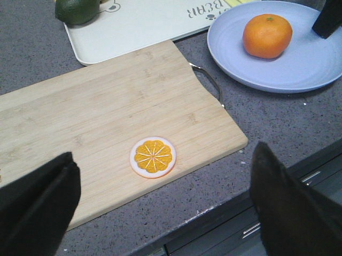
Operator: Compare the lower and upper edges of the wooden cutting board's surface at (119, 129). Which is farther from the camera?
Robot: Upper.
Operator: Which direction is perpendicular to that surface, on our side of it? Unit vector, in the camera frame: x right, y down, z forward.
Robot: [-0.05, -0.56, -0.82]
